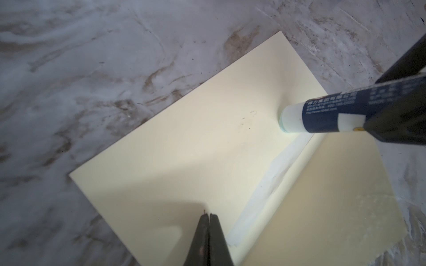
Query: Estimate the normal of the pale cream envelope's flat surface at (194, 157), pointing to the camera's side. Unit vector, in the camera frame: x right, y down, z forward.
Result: [0.32, -0.26, -0.91]
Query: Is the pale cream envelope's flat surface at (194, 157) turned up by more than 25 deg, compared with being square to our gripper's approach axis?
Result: yes
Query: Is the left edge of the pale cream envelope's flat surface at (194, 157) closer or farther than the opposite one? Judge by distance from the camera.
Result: closer
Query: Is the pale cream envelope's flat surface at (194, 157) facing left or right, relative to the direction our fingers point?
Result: right
